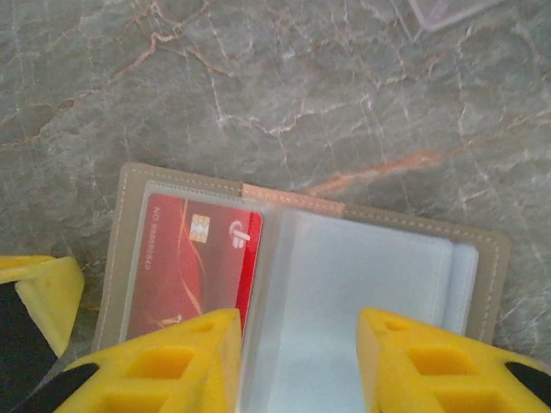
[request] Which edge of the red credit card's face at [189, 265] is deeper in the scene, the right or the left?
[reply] the left edge
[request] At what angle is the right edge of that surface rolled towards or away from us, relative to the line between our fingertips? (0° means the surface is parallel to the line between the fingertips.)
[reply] towards us by 15°
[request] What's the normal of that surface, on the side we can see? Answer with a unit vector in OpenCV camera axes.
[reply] [-0.33, 0.03, -0.94]
